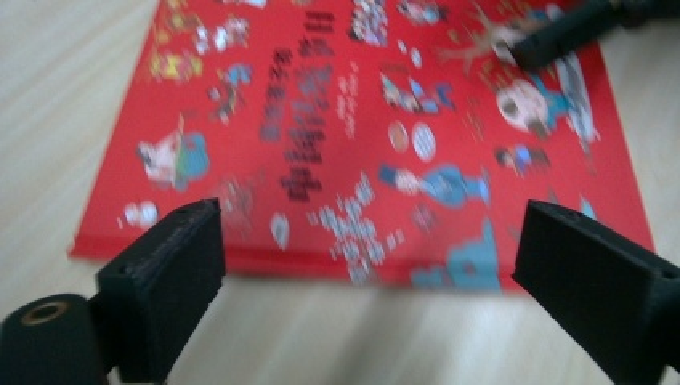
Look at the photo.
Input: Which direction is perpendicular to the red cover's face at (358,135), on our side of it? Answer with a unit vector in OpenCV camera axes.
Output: x=0.02, y=-0.35, z=-0.94
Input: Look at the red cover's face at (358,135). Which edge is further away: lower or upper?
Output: upper
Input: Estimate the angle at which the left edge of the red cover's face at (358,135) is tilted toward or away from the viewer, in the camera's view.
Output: toward by 5 degrees
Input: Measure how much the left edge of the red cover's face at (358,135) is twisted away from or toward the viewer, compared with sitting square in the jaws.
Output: toward by 1 degree
